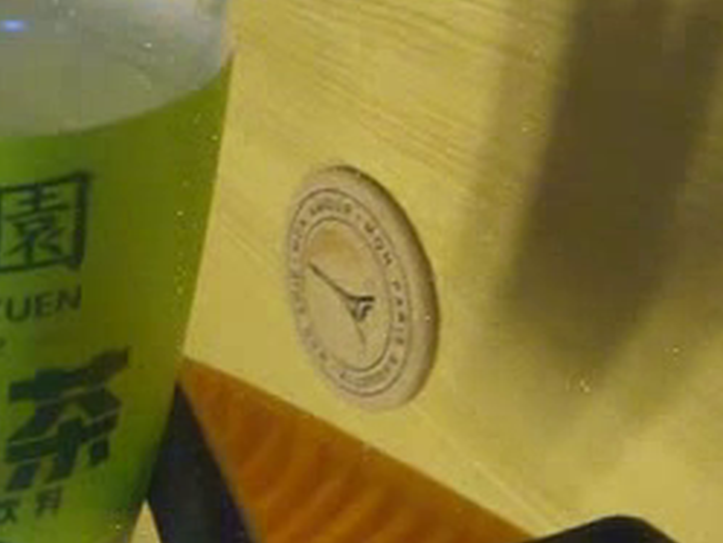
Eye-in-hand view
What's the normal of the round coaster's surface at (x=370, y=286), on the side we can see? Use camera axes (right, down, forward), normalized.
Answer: [-0.81, 0.30, -0.51]
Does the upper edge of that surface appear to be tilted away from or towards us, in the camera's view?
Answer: towards us
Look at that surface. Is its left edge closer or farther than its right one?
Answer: farther
